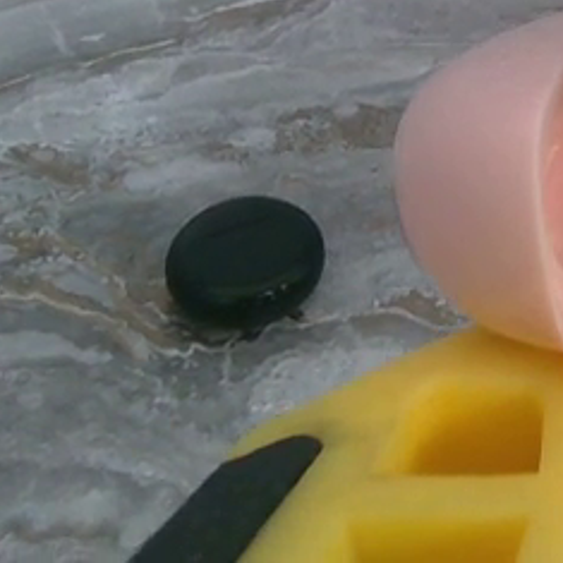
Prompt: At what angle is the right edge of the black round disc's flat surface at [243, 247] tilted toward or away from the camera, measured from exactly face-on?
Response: Toward the camera by 1 deg.

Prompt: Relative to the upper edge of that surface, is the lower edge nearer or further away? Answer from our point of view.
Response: Nearer.

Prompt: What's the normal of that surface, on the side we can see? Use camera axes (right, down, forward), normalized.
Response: [0.00, -0.58, -0.82]

